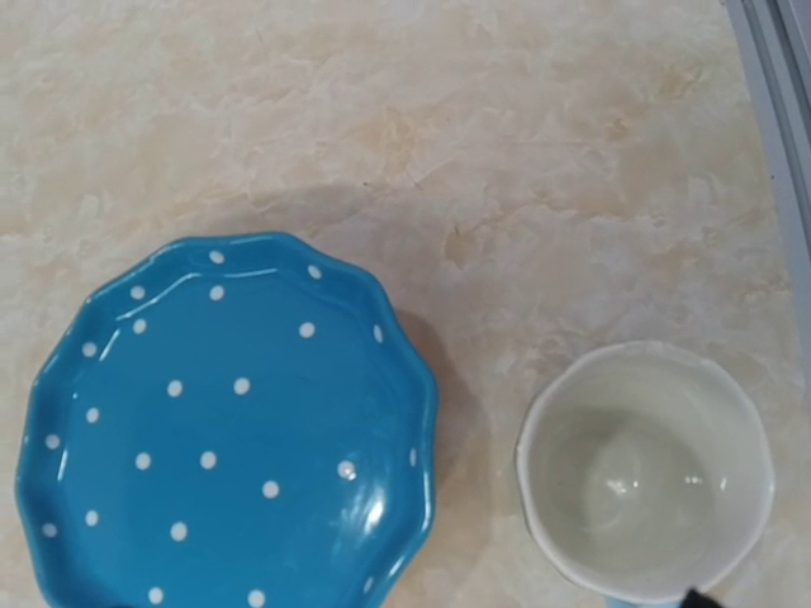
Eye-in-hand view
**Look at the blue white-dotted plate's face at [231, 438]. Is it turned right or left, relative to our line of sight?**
Left.

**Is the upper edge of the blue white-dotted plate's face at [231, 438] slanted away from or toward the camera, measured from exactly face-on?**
Away.

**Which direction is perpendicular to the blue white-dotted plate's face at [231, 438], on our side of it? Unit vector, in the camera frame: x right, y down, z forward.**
x=-0.20, y=-0.34, z=-0.92

